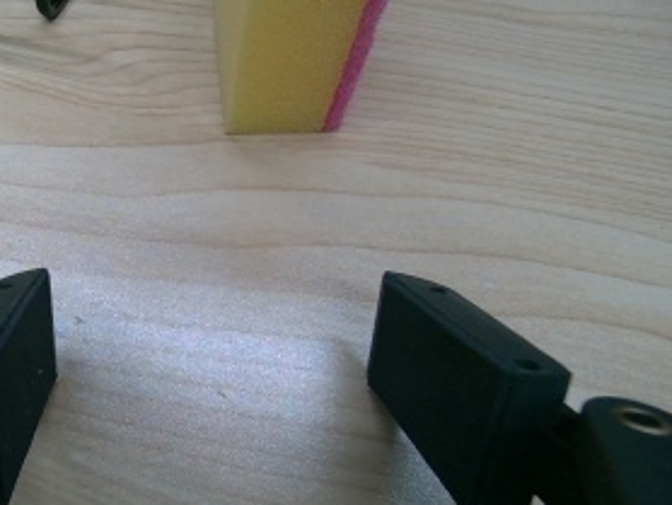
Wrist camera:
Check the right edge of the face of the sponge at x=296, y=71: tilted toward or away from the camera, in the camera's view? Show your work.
Normal (right, down, forward): (0.18, 0.86, -0.48)
Result: away

